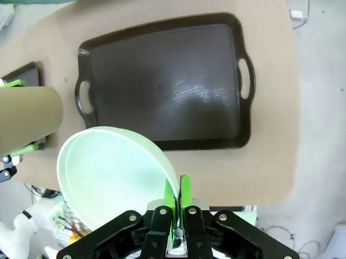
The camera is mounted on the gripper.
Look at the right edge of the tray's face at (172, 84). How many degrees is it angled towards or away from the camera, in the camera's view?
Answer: 13 deg towards the camera
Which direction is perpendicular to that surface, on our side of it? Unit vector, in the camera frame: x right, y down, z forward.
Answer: x=-0.22, y=0.20, z=-0.95
